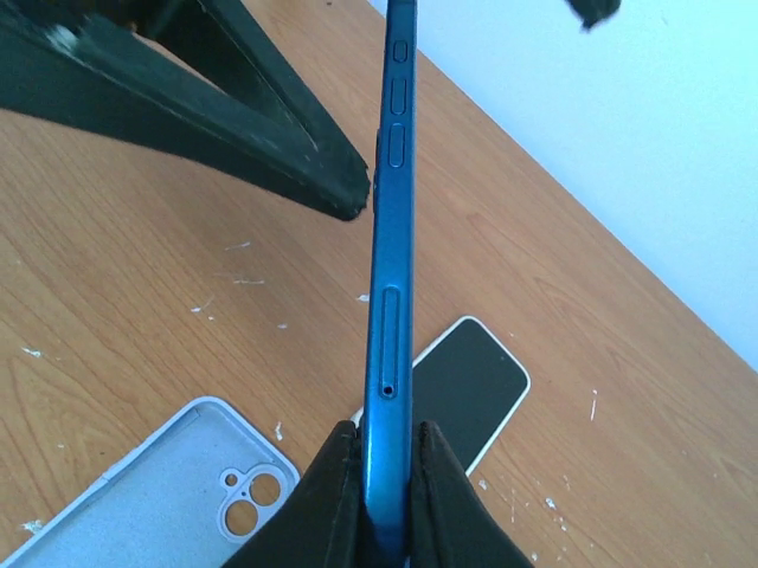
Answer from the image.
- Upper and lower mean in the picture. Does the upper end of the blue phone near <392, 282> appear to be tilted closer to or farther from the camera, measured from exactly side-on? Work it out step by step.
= Ends: upper <401, 0>; lower <382, 564>
Axis, lower to upper (right, down, forward): [0.04, -0.91, 0.42]
Result: farther
